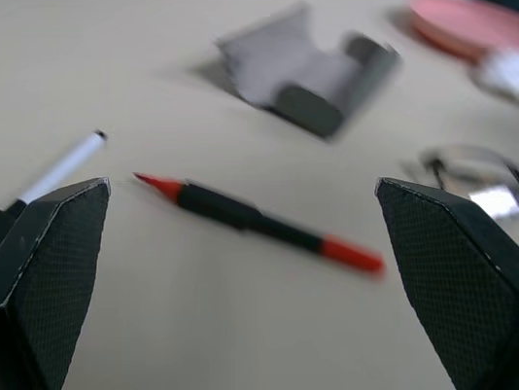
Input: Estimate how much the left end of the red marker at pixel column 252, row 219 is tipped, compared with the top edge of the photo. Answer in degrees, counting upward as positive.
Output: 20
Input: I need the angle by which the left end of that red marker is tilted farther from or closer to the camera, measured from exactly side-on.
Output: 0 degrees.
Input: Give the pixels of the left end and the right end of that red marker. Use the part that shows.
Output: column 133, row 175 and column 383, row 268
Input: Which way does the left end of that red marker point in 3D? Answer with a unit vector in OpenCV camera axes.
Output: (-0.94, -0.34, 0.01)
